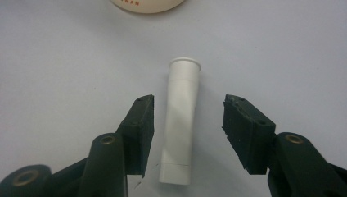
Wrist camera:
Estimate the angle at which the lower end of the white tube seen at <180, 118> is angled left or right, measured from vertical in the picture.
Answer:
6° left
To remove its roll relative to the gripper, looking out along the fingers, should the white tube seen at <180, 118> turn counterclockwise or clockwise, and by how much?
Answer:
turn it 7° counterclockwise
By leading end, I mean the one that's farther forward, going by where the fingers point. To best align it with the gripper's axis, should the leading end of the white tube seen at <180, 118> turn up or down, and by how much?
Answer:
turn it 60° down
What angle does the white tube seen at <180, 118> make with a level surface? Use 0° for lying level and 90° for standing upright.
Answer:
9°
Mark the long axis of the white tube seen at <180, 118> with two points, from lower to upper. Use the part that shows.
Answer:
<173, 183> and <187, 58>
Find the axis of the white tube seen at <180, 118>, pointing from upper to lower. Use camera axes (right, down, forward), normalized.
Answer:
x=-0.11, y=0.97, z=-0.21
